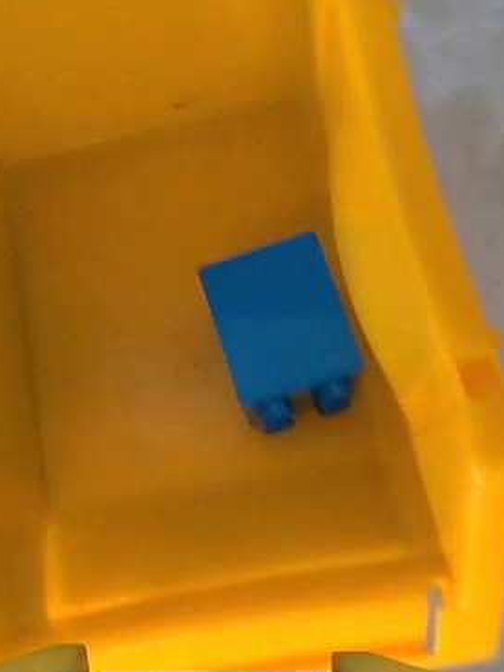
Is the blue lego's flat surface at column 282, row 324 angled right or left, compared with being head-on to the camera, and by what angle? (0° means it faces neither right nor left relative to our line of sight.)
2 degrees left.
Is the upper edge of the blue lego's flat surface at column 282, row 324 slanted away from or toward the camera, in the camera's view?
Away from the camera.
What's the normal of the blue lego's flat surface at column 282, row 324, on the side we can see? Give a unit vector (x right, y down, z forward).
[-0.07, -0.25, -0.97]
